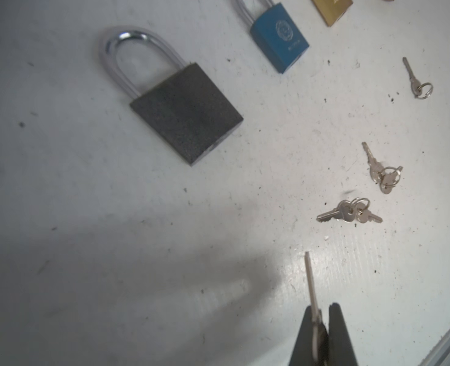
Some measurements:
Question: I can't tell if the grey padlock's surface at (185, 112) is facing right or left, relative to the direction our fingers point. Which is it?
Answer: Right.

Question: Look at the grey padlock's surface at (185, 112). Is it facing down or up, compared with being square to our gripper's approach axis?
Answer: Up.

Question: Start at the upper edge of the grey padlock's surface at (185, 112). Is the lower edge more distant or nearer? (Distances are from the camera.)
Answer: Nearer.

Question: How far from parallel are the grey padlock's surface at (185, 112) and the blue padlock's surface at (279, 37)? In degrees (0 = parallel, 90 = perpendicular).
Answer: 7°.

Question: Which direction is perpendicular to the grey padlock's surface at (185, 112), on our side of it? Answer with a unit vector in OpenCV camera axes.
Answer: (0.13, -0.17, -0.98)

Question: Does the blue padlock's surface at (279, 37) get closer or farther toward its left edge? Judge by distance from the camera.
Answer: Closer.

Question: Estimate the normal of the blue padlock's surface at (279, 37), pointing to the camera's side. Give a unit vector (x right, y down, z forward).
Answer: (0.10, -0.07, -0.99)

